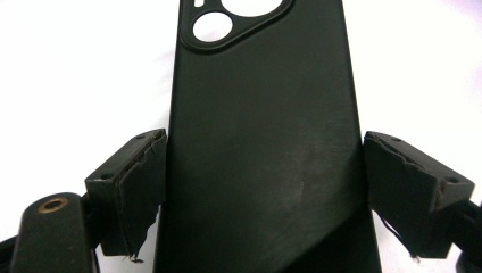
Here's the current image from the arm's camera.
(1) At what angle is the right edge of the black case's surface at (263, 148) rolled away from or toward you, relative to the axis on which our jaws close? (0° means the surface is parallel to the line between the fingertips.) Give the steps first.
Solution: Normal (right, down, forward): x=-0.02, y=-0.30, z=-0.95
Line between the fingertips: x=1.00, y=0.00, z=0.00
Result: Toward by 1°
